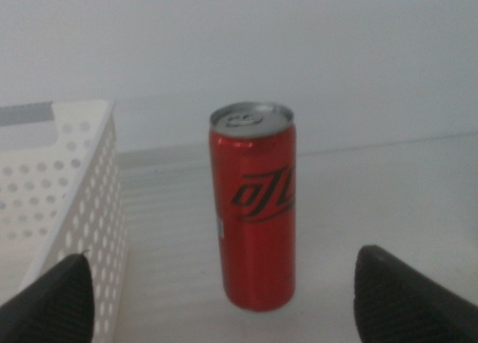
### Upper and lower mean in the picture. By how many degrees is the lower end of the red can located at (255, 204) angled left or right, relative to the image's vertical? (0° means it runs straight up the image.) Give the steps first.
Ends: lower (260, 311); upper (250, 102)
Result: 3 degrees right.

